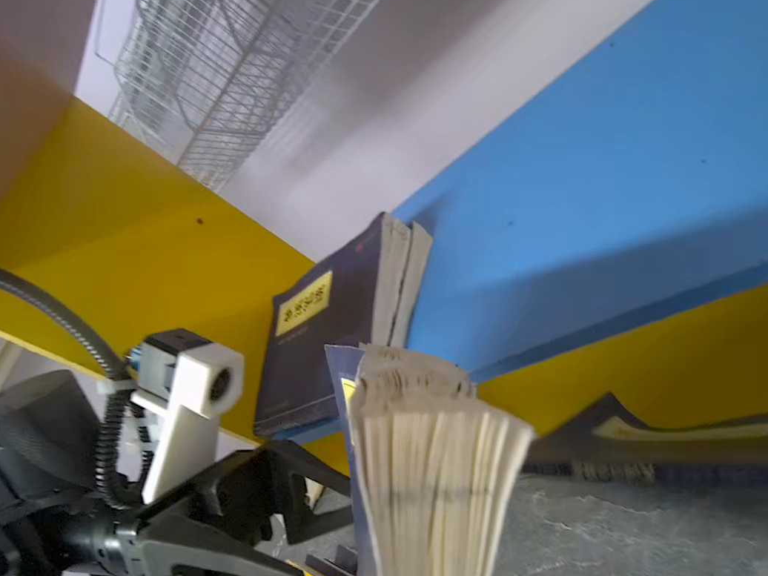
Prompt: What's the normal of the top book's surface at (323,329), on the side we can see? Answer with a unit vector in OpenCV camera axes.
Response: (-0.80, -0.34, -0.49)

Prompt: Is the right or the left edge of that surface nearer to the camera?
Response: right

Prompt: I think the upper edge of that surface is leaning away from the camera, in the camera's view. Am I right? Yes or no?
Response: yes

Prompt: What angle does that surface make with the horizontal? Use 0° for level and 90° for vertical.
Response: 10 deg

